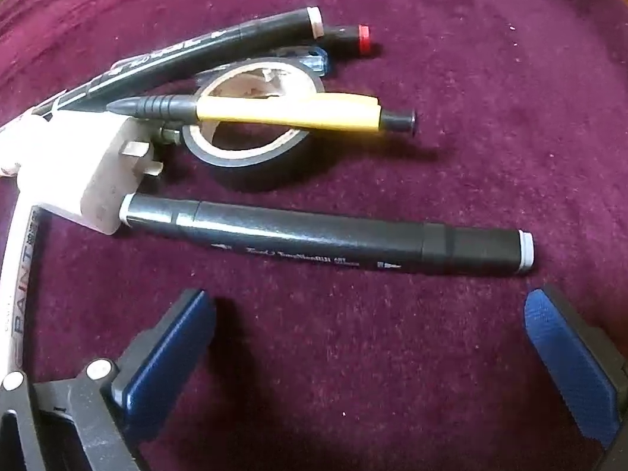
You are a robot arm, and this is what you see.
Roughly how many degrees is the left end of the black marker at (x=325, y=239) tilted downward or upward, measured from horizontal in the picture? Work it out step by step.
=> Ends: left (x=121, y=207); right (x=533, y=257)
Result: upward by 7°
